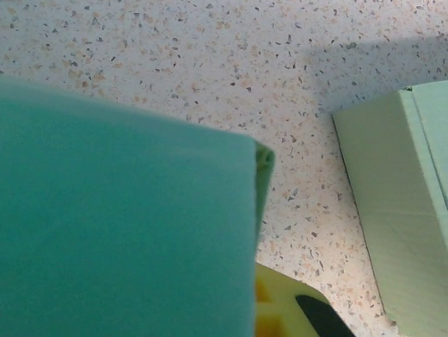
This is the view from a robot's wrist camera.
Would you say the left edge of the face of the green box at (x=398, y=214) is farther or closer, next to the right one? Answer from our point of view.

farther

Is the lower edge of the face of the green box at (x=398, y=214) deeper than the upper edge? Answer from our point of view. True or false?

true

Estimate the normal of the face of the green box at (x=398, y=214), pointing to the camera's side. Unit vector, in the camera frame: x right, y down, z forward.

x=-0.92, y=0.20, z=-0.34

